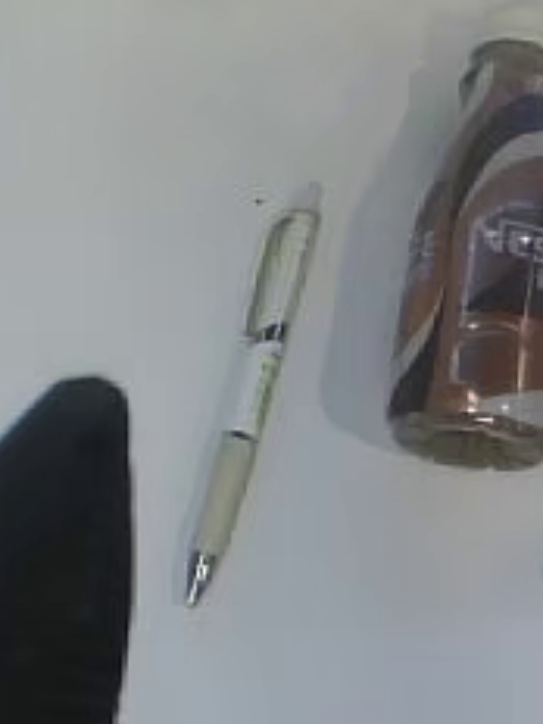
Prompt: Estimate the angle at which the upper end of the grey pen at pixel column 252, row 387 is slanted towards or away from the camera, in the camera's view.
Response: 16° away

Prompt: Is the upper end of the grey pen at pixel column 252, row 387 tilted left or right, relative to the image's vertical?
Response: Right

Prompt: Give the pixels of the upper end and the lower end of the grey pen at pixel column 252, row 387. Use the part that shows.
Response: column 305, row 182 and column 196, row 606

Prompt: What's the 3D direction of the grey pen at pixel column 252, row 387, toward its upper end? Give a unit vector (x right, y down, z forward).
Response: (0.23, -0.93, 0.28)

